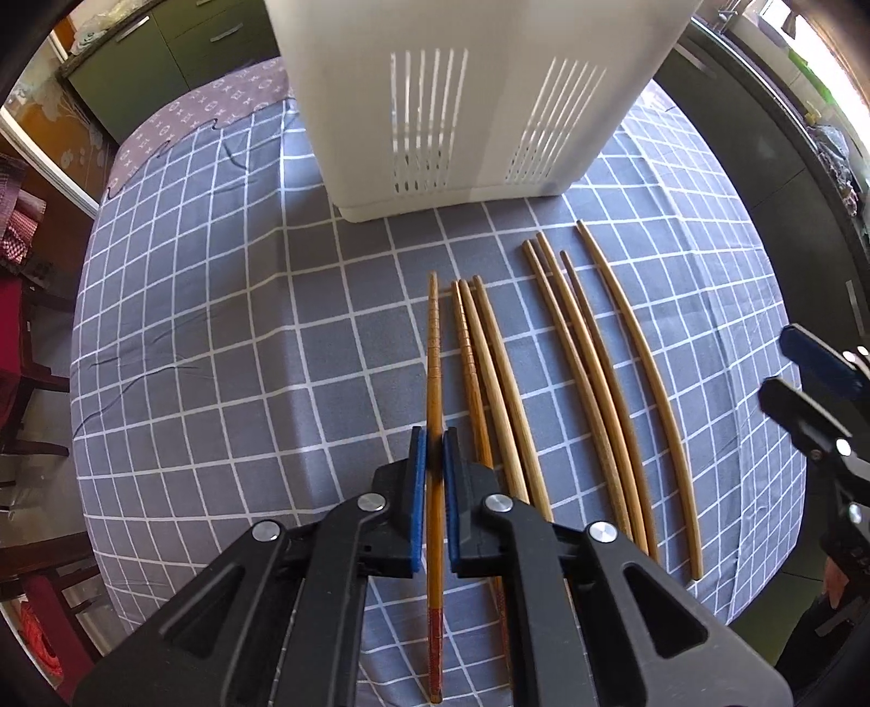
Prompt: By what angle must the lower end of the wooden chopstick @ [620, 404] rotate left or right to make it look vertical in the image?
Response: Turn it 17° left

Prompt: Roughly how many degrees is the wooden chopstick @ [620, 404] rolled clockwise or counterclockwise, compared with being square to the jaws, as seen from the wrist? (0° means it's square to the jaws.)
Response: 21° counterclockwise

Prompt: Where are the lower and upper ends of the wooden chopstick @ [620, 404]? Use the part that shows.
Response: [654, 562] and [559, 251]

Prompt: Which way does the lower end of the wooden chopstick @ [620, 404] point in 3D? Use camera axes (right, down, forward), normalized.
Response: (0.32, 0.93, -0.17)

